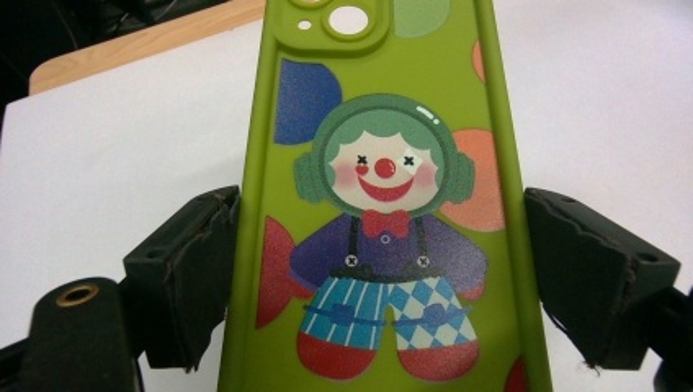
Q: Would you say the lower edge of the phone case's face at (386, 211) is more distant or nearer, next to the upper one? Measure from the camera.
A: nearer
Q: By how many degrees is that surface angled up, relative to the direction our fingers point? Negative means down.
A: 36
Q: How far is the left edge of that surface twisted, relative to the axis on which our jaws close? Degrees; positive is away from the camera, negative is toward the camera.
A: -1
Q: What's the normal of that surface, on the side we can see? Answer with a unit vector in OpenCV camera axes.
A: x=0.02, y=-0.31, z=-0.95
